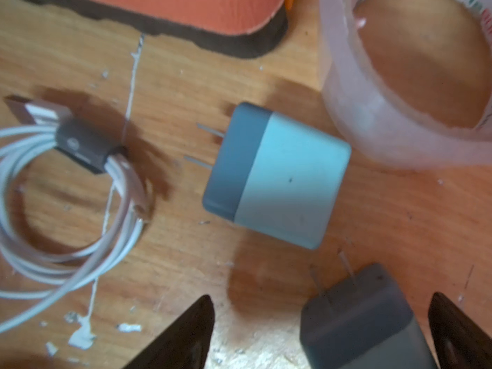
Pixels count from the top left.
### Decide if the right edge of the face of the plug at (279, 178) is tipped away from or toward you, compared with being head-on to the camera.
Toward

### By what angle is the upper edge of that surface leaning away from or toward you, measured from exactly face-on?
Away by 2°

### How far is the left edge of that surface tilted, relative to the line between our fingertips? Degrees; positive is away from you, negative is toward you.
-3

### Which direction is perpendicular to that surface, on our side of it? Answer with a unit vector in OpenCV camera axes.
(-0.27, -0.01, -0.96)

